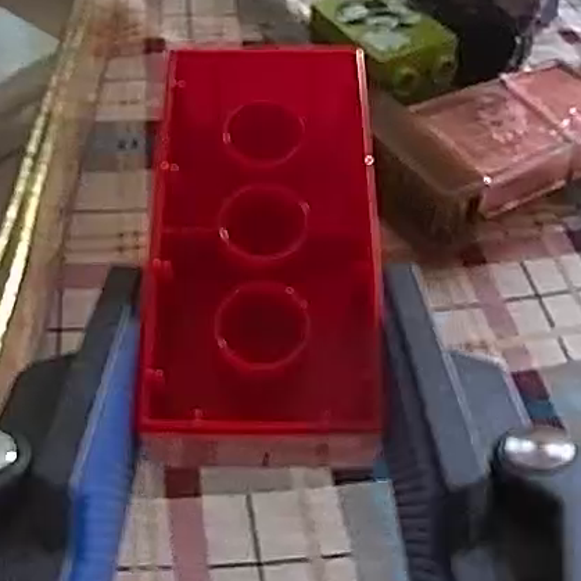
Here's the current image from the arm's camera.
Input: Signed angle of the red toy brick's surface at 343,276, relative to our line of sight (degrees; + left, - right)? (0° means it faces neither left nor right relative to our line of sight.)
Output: -4
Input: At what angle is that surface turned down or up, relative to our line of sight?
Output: 21 degrees up.
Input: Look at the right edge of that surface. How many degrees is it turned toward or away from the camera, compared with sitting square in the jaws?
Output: 2 degrees toward.
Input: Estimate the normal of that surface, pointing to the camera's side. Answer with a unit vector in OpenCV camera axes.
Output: x=0.01, y=-0.35, z=-0.94
